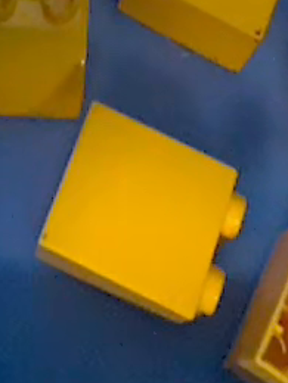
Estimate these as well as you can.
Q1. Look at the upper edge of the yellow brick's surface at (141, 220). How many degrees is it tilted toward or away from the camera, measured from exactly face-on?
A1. away from the camera by 6°

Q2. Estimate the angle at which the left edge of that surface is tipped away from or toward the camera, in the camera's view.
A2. toward the camera by 7°

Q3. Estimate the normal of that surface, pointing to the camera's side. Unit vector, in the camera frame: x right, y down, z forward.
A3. (0.13, -0.13, -0.98)

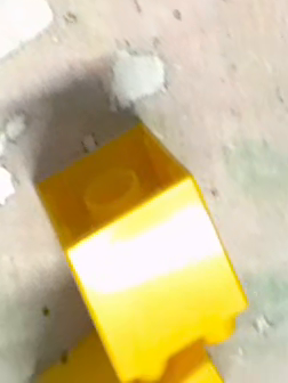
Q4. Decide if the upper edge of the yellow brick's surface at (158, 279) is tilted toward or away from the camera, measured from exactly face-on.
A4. toward the camera

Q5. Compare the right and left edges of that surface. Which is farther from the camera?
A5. the right edge

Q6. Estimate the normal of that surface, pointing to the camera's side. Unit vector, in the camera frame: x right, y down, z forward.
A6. (0.35, 0.39, -0.85)

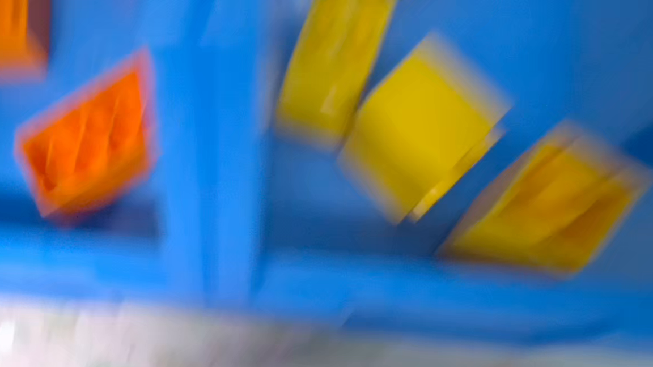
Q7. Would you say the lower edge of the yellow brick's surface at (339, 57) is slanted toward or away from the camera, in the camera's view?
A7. toward the camera

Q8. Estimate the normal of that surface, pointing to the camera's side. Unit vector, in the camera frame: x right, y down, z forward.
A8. (0.12, -0.42, -0.90)

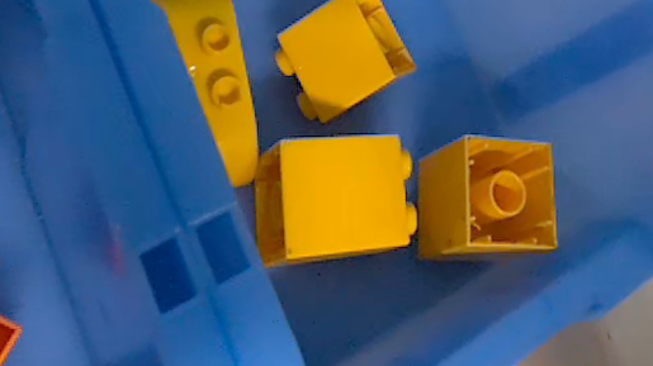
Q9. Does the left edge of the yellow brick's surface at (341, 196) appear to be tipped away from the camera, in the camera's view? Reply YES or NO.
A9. NO

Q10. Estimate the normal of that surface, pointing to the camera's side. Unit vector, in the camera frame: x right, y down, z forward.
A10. (0.38, -0.17, -0.91)

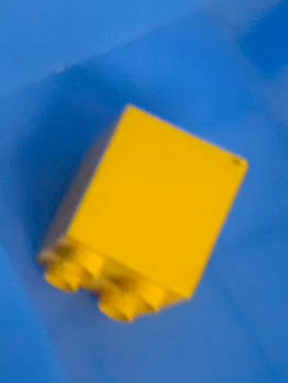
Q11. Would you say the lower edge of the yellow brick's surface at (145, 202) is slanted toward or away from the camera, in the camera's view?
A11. toward the camera

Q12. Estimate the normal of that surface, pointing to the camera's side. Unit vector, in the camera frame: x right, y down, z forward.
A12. (0.41, -0.24, -0.88)

